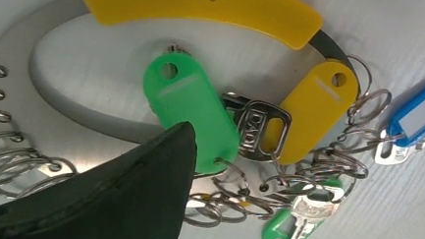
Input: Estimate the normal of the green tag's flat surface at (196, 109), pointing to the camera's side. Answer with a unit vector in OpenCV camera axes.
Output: (0.05, 0.28, -0.96)
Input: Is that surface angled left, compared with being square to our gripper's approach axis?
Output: No.
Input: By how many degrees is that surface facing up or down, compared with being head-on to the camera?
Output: Down by 15 deg.
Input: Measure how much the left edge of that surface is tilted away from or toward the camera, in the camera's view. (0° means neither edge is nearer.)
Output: Toward by 1 deg.
